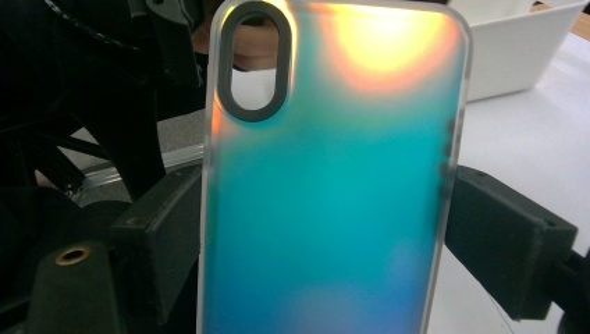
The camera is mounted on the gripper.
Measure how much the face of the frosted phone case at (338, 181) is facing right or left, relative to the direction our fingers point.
0°.
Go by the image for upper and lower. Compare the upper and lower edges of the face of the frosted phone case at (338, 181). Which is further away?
The lower edge.
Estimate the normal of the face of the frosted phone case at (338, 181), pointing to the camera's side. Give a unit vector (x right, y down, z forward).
(0.00, 0.13, -0.99)
